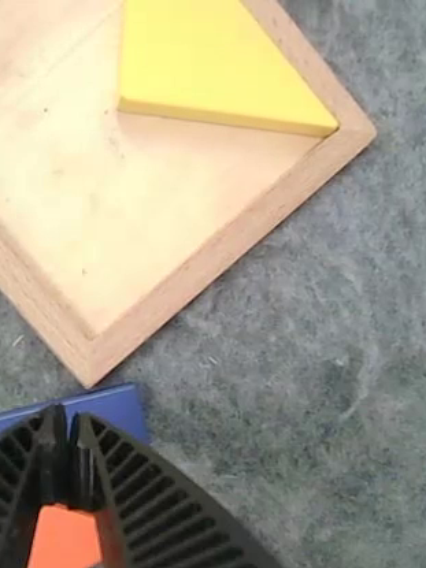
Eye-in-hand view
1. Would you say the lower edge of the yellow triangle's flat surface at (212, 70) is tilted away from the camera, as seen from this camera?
no
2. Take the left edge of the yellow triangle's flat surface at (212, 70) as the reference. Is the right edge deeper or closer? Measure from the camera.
deeper
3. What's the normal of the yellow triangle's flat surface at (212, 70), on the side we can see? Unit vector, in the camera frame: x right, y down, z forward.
(0.31, -0.12, -0.94)
